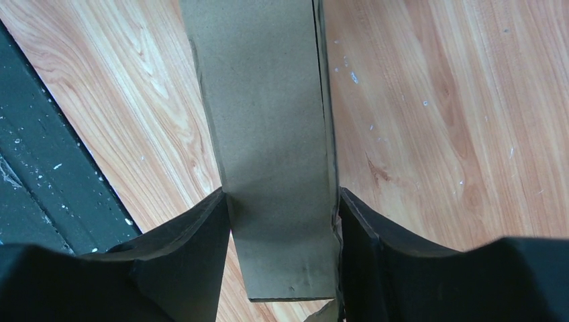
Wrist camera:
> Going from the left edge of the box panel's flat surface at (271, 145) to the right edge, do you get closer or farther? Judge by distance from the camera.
closer
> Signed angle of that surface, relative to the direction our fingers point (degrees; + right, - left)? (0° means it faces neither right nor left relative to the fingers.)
-7
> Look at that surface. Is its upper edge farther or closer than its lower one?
closer
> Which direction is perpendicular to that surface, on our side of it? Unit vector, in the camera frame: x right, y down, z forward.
x=-0.11, y=0.32, z=-0.94
